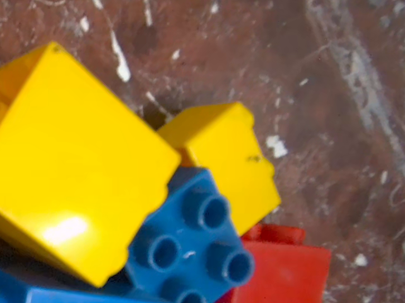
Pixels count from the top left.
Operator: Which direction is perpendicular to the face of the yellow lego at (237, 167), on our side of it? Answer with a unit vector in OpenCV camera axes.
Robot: [0.78, 0.00, -0.62]
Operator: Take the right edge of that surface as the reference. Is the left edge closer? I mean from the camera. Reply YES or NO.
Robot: YES
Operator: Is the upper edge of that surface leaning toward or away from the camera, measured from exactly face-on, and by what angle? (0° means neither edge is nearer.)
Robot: Toward by 3 degrees
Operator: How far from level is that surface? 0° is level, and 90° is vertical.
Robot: 2 degrees
